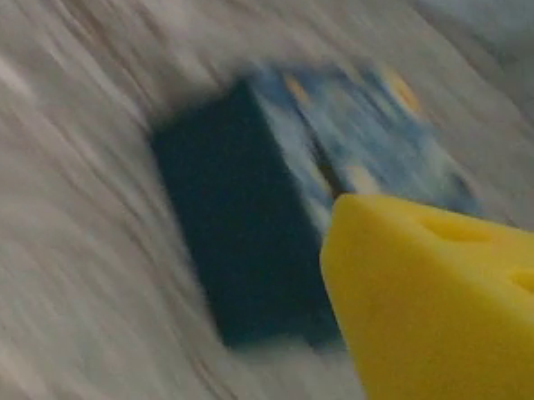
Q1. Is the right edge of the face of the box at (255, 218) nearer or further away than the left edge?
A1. nearer

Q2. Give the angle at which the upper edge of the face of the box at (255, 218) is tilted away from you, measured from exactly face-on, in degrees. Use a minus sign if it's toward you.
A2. -9

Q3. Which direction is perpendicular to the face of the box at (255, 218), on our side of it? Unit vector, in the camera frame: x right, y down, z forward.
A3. [-0.57, 0.11, -0.82]

